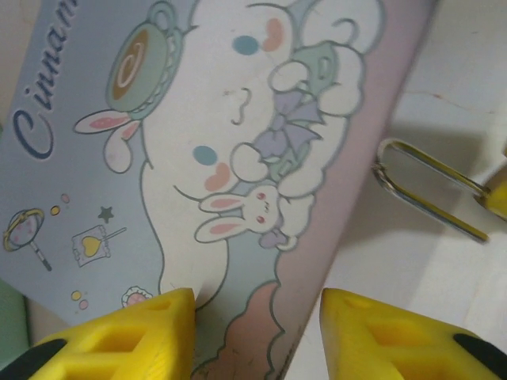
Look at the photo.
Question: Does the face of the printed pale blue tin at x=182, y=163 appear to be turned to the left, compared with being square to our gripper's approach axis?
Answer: yes

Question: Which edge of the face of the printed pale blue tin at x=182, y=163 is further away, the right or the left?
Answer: the left edge

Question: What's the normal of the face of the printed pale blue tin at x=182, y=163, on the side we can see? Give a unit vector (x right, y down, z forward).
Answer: (-0.36, -0.02, -0.93)

